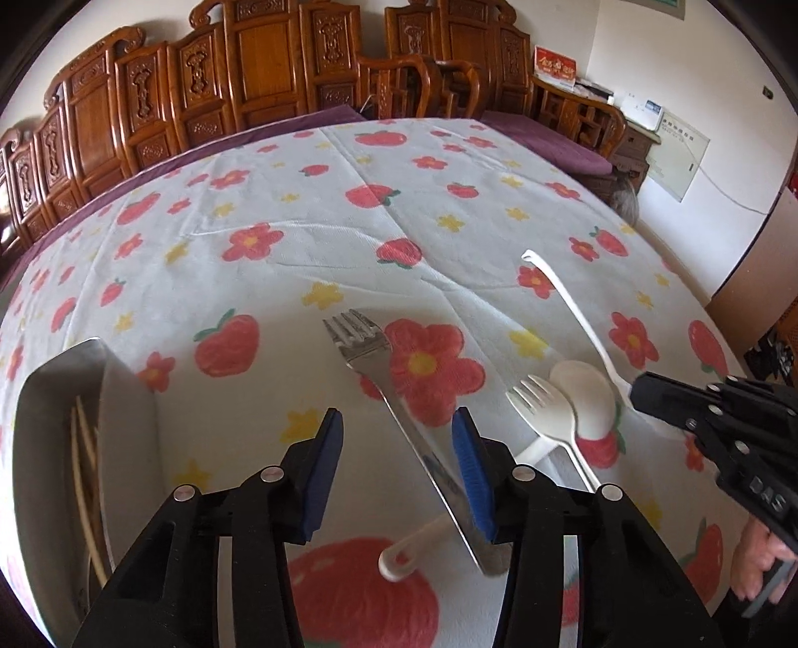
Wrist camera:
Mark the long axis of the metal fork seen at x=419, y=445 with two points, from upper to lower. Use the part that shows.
x=343, y=308 and x=499, y=575
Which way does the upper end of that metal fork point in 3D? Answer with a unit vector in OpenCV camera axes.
(-0.47, -0.74, 0.48)
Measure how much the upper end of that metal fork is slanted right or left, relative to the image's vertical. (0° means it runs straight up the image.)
Left by 30°
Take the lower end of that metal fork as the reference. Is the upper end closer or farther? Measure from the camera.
Farther
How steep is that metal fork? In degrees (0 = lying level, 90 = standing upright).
2°
